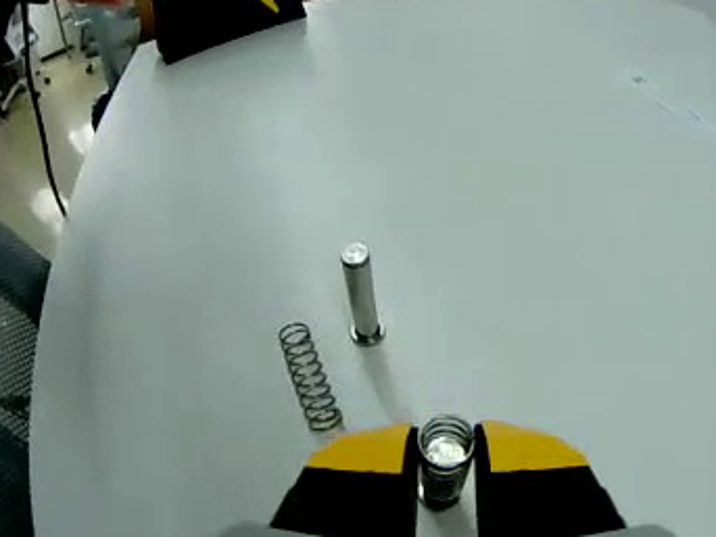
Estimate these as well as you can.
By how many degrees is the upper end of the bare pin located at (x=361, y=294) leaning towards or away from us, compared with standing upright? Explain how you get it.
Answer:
Ends: upper (x=353, y=243); lower (x=369, y=344)
Axis, lower to upper (right, down, forward): [-0.09, -0.65, -0.75]
Up: [-0.11, -0.66, -0.74]
Result: towards by 1°
